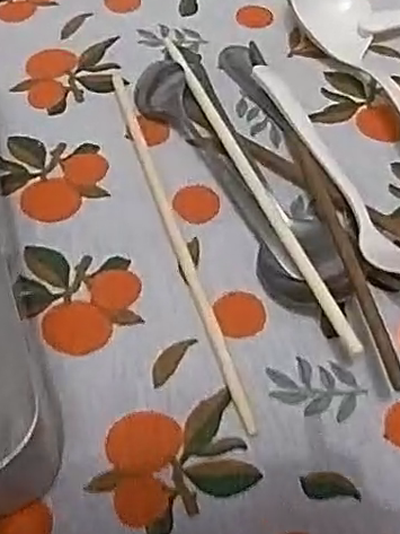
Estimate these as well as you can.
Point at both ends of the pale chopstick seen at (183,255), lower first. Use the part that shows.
(254,435) and (111,74)
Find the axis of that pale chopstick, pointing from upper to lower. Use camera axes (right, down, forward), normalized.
[0.33, 0.81, -0.48]
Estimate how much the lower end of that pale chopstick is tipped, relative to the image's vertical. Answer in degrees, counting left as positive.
-22
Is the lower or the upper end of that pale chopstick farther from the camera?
upper
